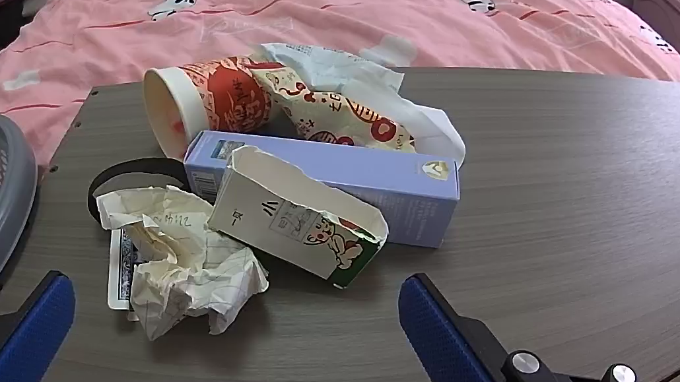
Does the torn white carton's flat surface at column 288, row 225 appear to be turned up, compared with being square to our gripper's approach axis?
No
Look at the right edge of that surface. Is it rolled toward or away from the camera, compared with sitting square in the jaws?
Toward
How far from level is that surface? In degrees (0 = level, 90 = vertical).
71°
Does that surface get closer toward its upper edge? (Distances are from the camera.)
Yes
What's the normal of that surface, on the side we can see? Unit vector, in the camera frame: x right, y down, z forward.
x=-0.04, y=0.49, z=-0.87
